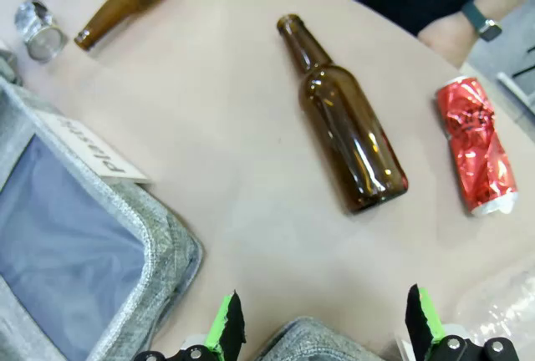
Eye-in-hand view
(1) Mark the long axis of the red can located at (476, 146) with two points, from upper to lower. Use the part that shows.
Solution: (454, 78) and (491, 216)
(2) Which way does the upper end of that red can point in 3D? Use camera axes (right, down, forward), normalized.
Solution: x=-0.13, y=-0.96, z=0.23
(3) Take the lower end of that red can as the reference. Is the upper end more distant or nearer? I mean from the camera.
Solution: more distant
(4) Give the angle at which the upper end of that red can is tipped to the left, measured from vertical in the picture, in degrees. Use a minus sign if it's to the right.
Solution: 15
